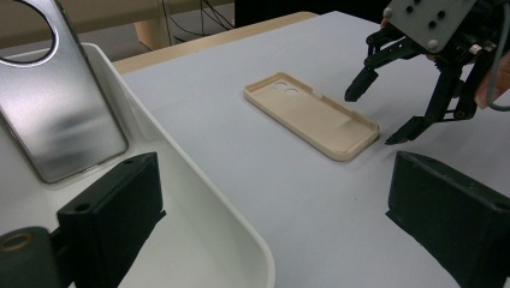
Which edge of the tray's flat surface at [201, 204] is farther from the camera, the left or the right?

left

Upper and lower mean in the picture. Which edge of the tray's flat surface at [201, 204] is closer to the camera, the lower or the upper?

upper

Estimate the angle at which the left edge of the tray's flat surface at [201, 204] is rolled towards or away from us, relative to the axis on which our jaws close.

50 degrees away

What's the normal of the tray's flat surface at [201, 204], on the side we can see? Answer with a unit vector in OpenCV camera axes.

[-0.77, 0.40, -0.50]

